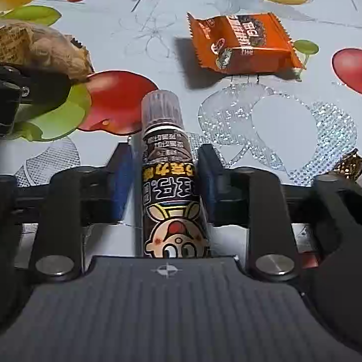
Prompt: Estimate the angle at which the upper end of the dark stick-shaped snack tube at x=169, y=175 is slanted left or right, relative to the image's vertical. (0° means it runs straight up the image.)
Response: Left by 6 deg.

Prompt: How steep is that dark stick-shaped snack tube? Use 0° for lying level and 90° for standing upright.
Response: 6 deg.

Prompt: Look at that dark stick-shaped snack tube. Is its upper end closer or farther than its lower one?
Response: Farther.

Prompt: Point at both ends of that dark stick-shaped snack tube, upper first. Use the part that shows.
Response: x=159, y=88 and x=179, y=260

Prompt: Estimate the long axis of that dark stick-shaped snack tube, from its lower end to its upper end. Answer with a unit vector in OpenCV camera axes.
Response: (-0.11, -0.75, 0.66)

